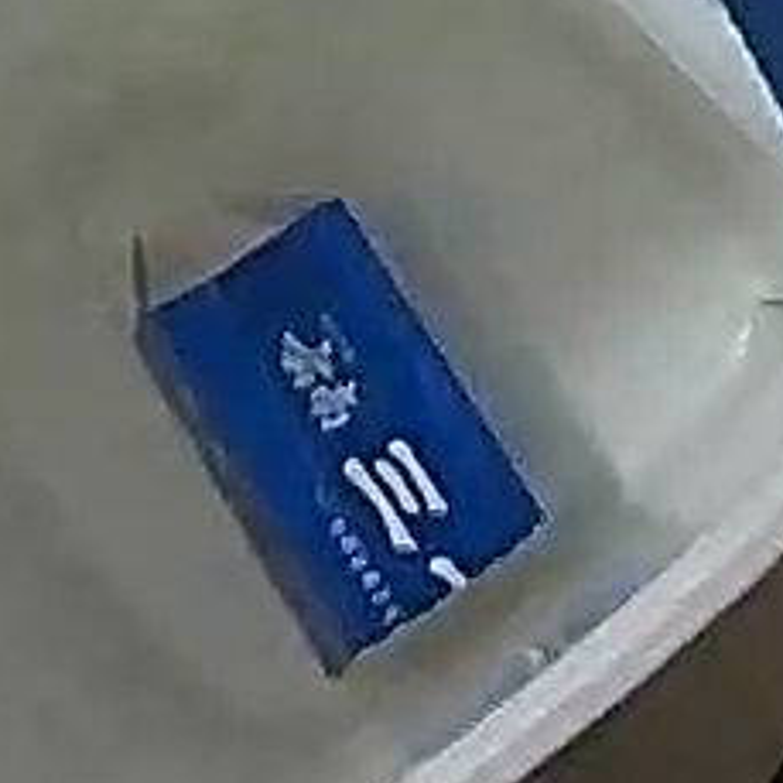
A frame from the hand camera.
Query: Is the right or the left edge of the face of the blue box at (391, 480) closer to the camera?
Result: the right edge
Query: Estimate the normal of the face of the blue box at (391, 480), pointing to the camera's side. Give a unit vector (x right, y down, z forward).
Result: (-0.29, 0.06, -0.95)
